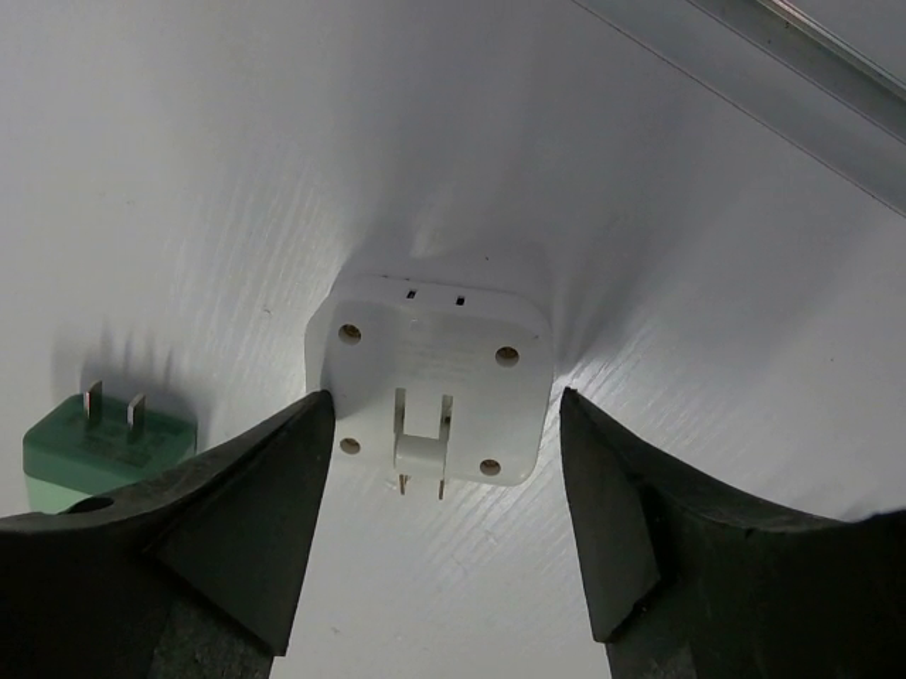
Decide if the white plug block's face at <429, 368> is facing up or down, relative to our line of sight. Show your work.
Normal (right, down, forward): [-0.12, 0.45, -0.89]
Result: Down
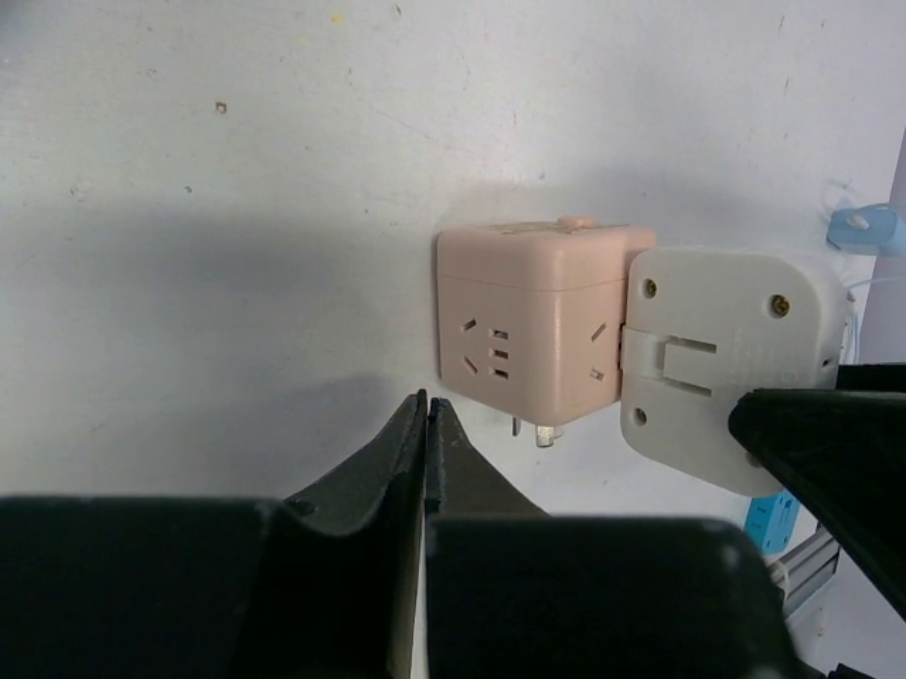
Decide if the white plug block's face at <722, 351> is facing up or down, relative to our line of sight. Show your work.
Normal (right, down, forward): [-0.79, 0.16, -0.59]
Result: Down
